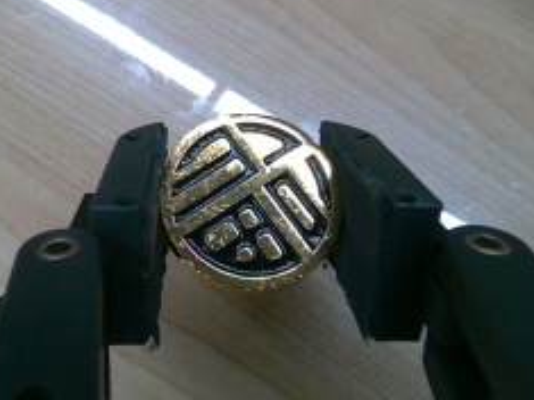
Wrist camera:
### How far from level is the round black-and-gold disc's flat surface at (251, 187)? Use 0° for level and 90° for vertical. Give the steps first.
Normal (right, down, forward): (0.07, -0.21, -0.98)
Up: (0.13, -0.24, -0.96)
Result: 4°

